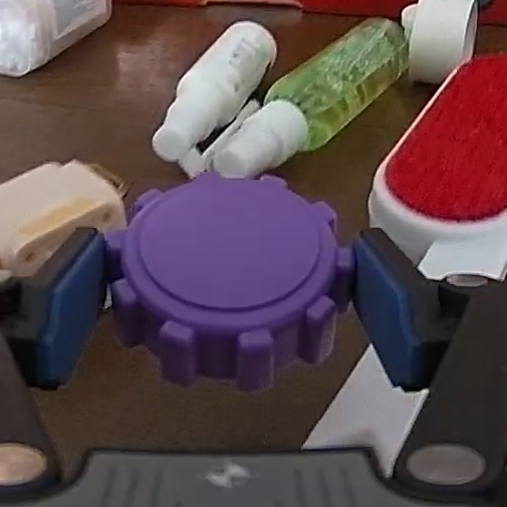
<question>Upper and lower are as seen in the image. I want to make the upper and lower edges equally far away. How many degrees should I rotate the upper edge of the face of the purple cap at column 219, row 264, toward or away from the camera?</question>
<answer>turn it 41 degrees toward the camera</answer>
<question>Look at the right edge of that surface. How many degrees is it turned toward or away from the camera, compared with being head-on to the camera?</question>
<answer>0 degrees</answer>
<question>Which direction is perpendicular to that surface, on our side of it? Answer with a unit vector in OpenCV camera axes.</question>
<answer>x=0.02, y=-0.66, z=-0.75</answer>
